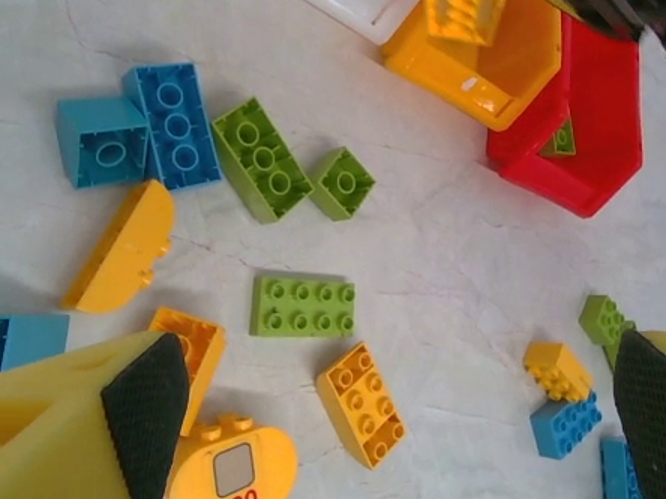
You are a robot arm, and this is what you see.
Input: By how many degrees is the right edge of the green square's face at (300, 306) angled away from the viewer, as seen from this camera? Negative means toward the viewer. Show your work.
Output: Normal (right, down, forward): [0.57, -0.07, -0.82]
Result: 32
